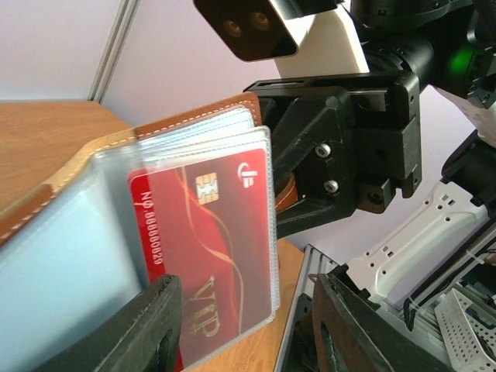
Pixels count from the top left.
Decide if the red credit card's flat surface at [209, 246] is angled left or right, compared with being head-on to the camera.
right

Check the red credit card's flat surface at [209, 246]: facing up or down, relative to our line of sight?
down

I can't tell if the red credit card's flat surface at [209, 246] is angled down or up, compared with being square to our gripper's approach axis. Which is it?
up

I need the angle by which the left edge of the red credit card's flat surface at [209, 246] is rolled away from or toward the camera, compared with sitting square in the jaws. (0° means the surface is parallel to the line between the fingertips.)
34° toward

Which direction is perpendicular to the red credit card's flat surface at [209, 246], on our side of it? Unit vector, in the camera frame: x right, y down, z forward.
(0.55, 0.25, -0.80)

